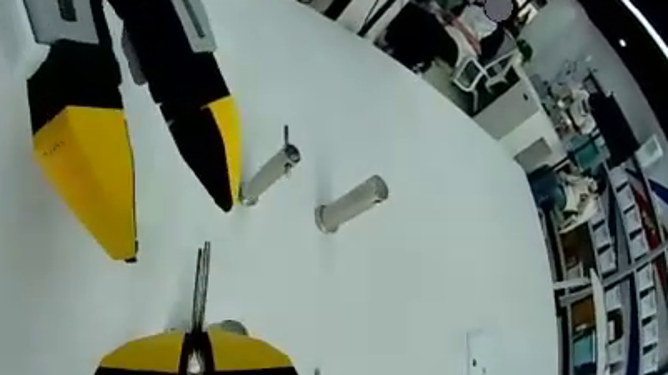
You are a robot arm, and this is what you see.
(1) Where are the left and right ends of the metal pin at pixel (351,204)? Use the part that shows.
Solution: (316,224) and (386,183)
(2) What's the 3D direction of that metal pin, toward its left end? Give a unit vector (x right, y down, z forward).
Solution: [-0.67, 0.43, 0.61]
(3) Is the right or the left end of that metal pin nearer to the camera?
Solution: the right end
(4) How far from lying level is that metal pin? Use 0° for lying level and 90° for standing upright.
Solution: 88°
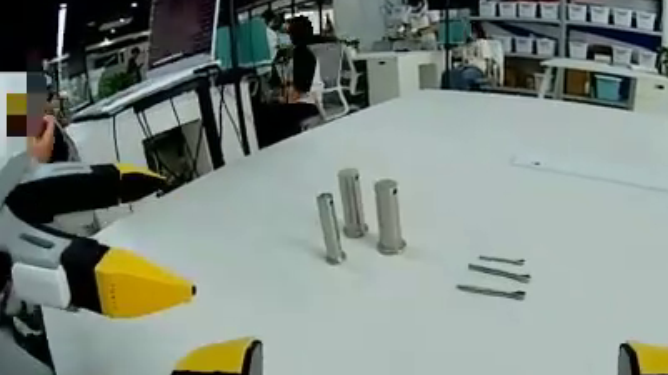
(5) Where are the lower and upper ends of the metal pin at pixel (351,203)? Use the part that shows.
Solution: (356,238) and (347,168)
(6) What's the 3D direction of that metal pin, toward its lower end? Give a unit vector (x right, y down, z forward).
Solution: [0.13, 0.93, 0.36]
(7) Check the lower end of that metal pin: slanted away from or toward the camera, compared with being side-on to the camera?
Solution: away
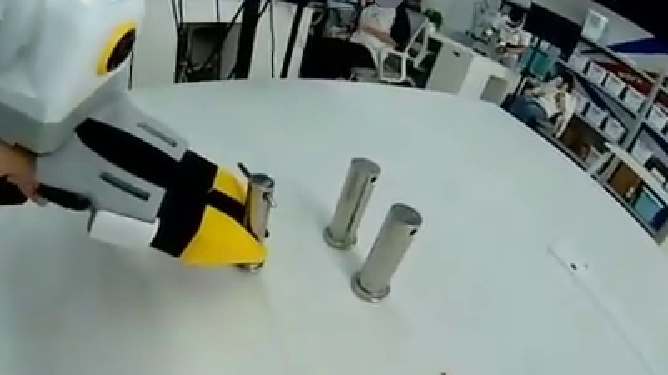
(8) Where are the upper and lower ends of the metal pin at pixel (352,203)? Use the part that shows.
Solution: (367,159) and (336,248)
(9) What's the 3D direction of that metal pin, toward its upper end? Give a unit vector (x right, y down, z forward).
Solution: [0.25, -0.83, -0.50]
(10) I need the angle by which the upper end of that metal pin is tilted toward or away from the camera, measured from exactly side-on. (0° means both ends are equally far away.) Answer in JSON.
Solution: {"direction": "toward", "degrees": 32}
